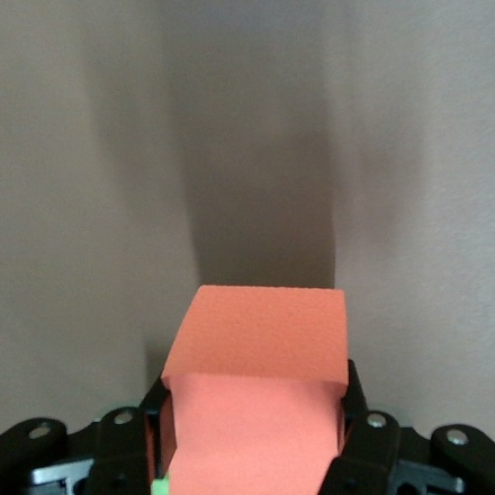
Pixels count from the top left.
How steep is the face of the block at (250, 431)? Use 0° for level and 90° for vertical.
12 degrees.
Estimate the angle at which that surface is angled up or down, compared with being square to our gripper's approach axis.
16 degrees down.
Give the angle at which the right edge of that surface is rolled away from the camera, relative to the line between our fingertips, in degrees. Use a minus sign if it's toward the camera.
-4
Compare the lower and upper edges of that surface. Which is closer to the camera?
Upper.
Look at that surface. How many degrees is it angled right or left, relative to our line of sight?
11 degrees left.
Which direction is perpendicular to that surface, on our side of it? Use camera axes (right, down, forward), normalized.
x=-0.15, y=0.40, z=-0.90
